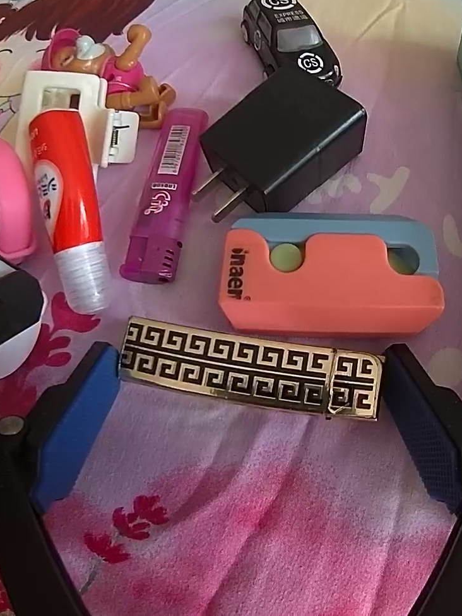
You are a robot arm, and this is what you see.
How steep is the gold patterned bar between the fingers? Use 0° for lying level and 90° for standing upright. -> 2°
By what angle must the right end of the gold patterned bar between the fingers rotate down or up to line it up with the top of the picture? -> turn it up by 11°
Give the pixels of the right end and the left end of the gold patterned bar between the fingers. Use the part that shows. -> x=382, y=392 and x=121, y=340
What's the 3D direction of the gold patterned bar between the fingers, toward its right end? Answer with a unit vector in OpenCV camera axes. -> [0.97, 0.18, -0.17]
